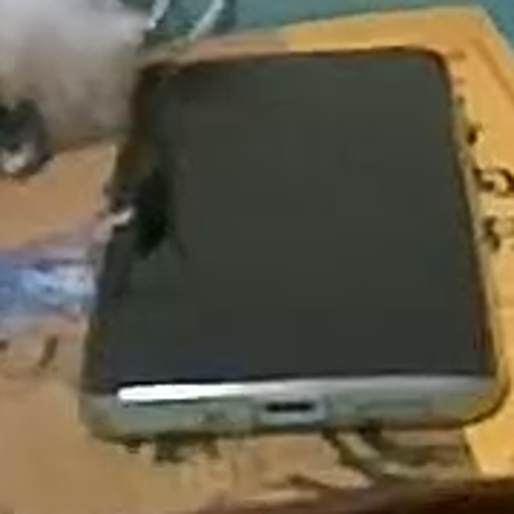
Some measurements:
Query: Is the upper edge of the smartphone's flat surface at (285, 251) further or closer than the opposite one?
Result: further
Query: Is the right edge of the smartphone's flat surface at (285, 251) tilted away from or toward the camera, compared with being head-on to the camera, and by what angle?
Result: toward the camera by 2 deg
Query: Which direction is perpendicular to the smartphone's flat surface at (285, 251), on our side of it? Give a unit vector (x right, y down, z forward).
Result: [-0.02, -0.90, -0.44]
